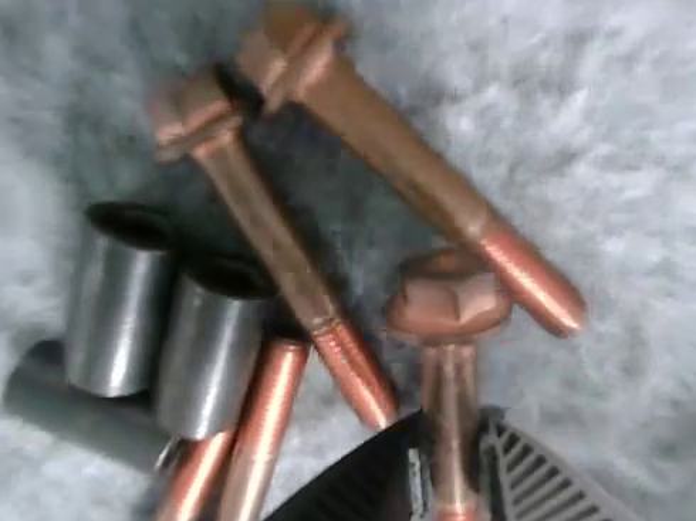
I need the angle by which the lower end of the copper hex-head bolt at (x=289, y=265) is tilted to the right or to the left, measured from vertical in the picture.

32 degrees right

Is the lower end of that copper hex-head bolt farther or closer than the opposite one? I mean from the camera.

farther

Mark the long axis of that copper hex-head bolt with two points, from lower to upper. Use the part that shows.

(x=388, y=424) and (x=176, y=81)

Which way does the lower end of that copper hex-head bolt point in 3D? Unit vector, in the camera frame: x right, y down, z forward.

x=0.46, y=0.83, z=0.31

